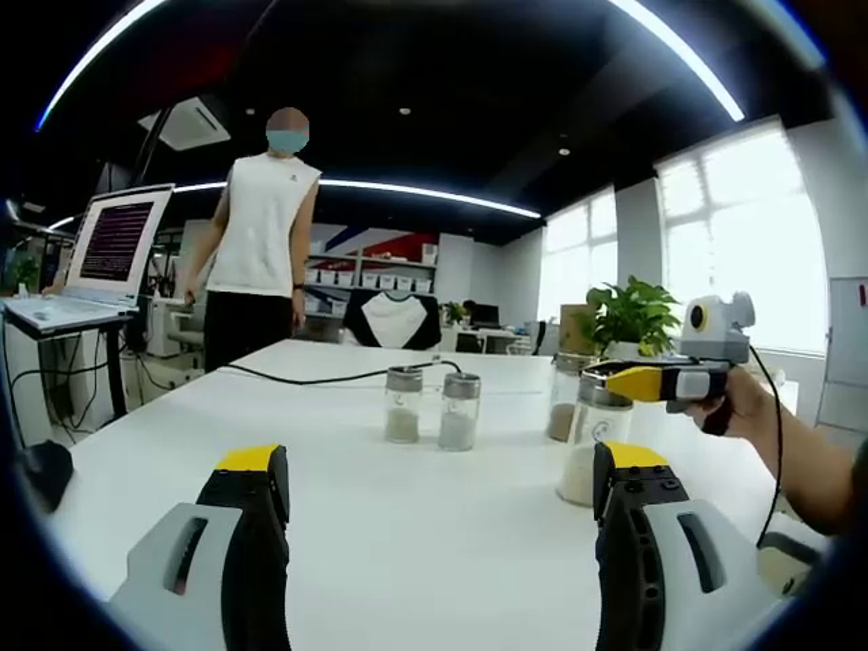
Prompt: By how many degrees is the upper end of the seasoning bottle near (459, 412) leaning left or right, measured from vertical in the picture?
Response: Right by 8 deg

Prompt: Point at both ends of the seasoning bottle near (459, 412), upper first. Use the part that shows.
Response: (465, 373) and (454, 450)

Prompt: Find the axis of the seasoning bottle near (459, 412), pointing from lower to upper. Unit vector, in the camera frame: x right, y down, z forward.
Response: [0.11, -0.99, -0.01]

